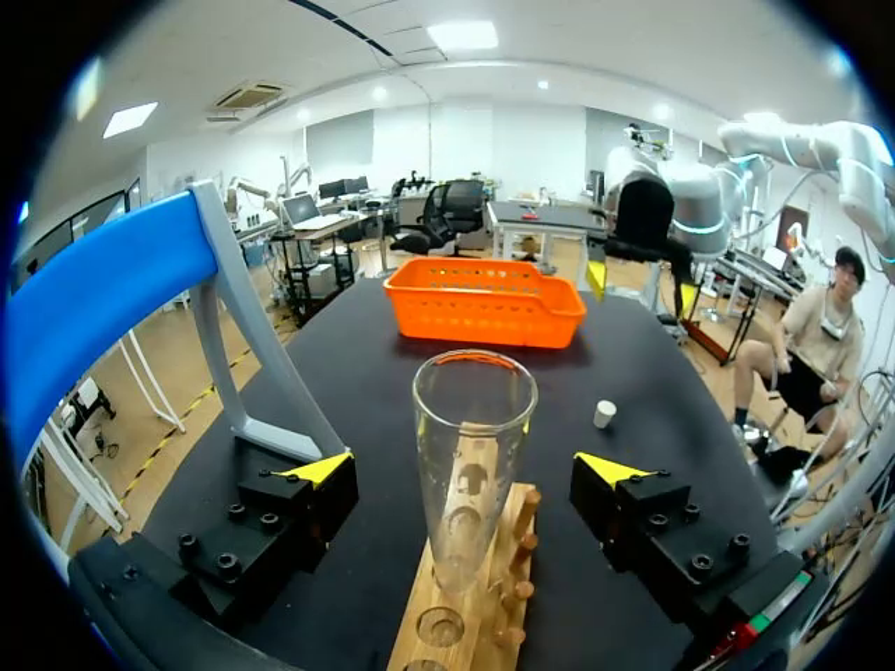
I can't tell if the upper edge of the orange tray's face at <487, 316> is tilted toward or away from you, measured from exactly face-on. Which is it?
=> Toward
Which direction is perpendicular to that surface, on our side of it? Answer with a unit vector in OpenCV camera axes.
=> x=-0.19, y=0.63, z=-0.75
